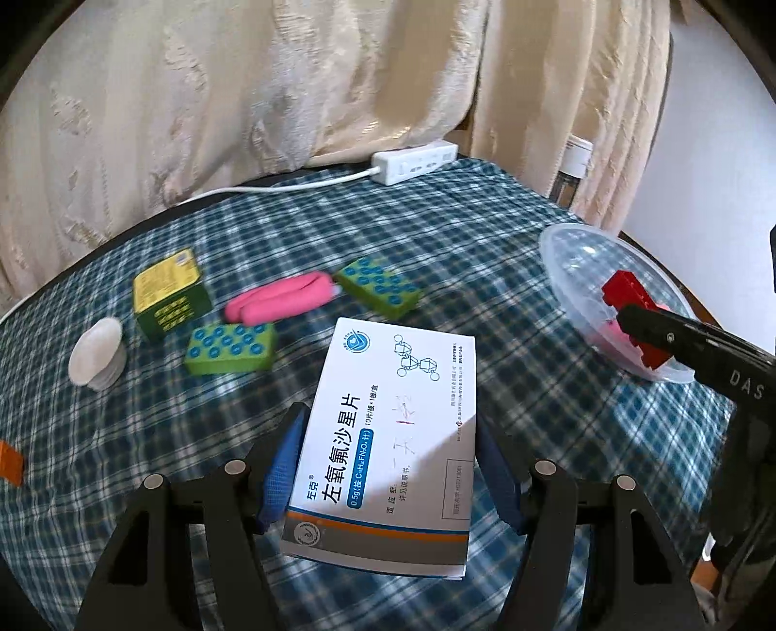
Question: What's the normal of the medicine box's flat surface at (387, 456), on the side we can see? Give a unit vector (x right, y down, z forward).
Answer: [0.06, -0.64, -0.76]

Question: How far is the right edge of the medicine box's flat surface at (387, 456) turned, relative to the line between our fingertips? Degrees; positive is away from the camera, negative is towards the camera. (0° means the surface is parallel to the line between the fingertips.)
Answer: 2

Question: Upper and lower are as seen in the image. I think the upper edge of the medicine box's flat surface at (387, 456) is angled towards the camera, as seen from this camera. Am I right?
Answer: no

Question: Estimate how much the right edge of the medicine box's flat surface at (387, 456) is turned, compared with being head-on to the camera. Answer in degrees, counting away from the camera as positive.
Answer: 3

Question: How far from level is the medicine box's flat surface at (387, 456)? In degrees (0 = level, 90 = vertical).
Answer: 4°

